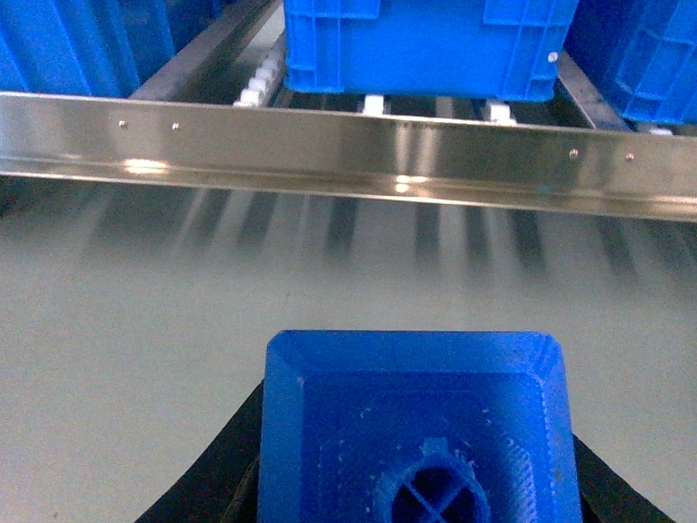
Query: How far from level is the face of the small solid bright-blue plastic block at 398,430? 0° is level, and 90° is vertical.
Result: 23°.
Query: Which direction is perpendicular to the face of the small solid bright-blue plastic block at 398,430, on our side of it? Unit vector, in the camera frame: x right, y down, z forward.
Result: [0.03, -0.26, -0.97]
